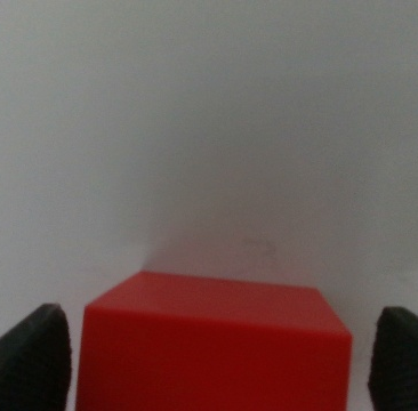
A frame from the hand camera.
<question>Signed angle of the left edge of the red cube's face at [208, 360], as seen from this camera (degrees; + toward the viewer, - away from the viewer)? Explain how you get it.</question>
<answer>Normal (right, down, forward): (-0.04, -0.03, -1.00)
Result: -2</answer>
